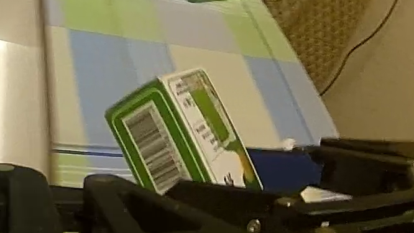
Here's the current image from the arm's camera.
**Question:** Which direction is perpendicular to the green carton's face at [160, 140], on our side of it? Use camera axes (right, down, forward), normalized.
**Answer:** x=-0.11, y=0.05, z=-0.99

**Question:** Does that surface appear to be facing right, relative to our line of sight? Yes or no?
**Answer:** no

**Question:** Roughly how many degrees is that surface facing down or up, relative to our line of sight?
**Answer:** down by 5°

